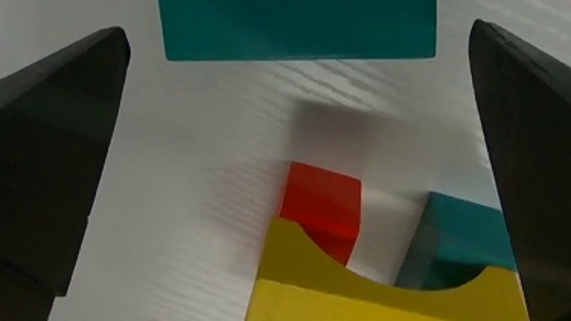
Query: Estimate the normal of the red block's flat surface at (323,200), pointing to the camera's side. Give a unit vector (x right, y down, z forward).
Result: x=0.20, y=-0.78, z=-0.59
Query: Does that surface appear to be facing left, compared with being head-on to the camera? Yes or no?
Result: no
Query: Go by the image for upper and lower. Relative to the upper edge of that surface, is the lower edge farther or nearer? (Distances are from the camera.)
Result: nearer
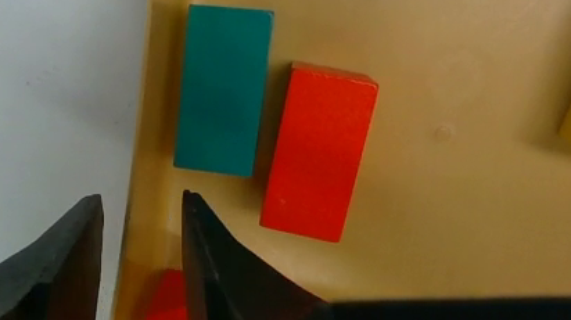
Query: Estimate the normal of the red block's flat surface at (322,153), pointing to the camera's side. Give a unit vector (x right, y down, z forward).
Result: x=0.01, y=0.29, z=-0.96
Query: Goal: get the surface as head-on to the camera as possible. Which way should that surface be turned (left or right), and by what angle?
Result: turn it left by 4°
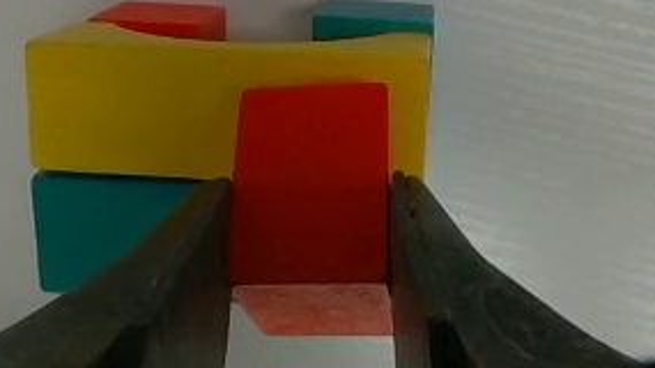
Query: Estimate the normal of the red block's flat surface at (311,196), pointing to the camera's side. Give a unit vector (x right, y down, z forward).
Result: x=-0.08, y=-0.43, z=-0.90
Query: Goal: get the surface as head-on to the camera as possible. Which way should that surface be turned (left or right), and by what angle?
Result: turn it right by 6°
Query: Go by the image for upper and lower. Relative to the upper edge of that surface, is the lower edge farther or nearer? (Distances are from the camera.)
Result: nearer
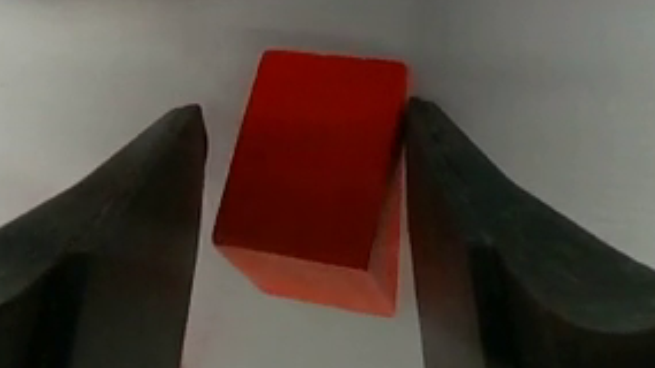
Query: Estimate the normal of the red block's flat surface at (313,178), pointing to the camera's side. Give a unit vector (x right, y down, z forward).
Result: x=-0.18, y=-0.32, z=-0.93
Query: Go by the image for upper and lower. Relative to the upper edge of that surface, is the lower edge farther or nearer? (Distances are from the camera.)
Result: nearer
